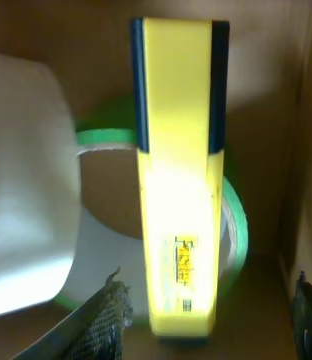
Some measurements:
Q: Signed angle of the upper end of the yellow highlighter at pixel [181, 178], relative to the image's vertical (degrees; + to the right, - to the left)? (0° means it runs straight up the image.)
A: 0
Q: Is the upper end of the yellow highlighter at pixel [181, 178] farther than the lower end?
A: no
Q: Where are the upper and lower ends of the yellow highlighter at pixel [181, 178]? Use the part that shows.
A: [181, 19] and [182, 337]
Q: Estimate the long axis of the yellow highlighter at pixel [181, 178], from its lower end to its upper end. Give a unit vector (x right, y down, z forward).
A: x=-0.04, y=-0.86, z=-0.50
